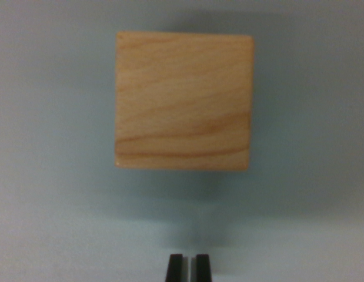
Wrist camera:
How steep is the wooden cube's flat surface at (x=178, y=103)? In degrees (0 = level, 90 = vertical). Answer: 1°
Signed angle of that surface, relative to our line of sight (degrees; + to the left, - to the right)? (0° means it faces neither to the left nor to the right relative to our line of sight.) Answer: -1
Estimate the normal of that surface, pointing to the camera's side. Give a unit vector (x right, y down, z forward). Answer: (0.03, 0.12, -0.99)
